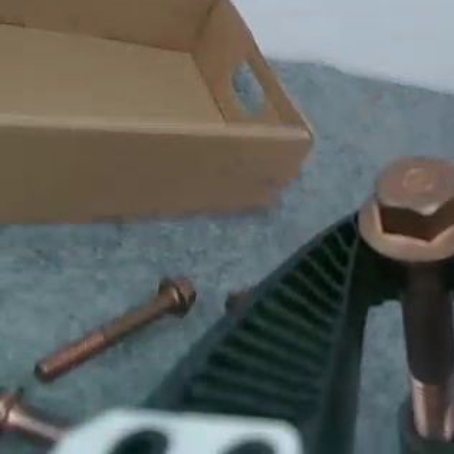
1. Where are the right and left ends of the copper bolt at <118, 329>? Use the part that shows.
<193, 285> and <36, 377>
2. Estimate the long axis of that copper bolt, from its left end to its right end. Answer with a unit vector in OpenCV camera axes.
x=0.70, y=-0.37, z=0.61
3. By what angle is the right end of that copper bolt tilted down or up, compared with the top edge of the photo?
30 degrees up
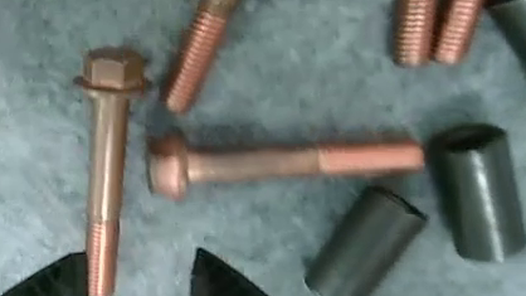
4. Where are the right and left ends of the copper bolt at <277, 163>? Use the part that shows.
<423, 155> and <148, 169>
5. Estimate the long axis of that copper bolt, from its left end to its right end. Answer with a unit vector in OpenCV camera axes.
x=0.95, y=-0.04, z=0.32
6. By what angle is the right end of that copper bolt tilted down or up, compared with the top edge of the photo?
3 degrees up
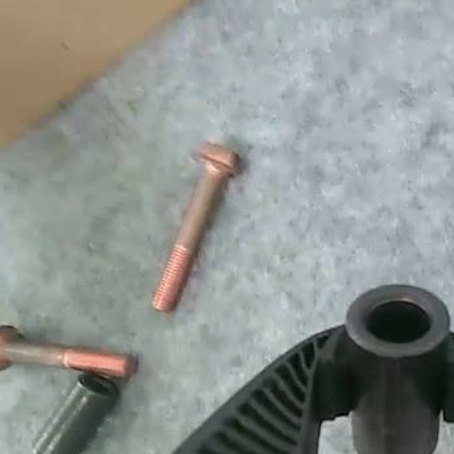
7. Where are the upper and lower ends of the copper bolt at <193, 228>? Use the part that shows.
<224, 147> and <161, 311>
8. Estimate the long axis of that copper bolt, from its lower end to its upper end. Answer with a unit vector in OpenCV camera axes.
x=0.34, y=-0.94, z=-0.04
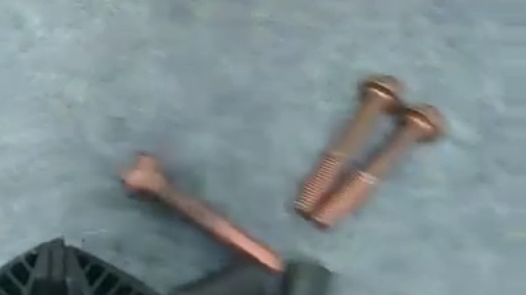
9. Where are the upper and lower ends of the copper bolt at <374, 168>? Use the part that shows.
<433, 107> and <320, 225>
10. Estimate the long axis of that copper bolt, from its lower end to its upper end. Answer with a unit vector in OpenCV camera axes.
x=0.64, y=-0.64, z=0.42
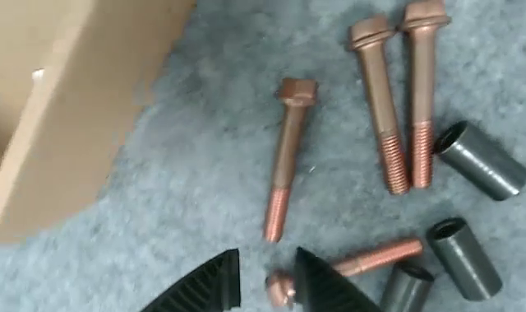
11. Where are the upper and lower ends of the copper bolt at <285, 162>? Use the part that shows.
<301, 78> and <271, 241>
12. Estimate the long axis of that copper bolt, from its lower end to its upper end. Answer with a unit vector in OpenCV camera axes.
x=0.16, y=-0.97, z=-0.20
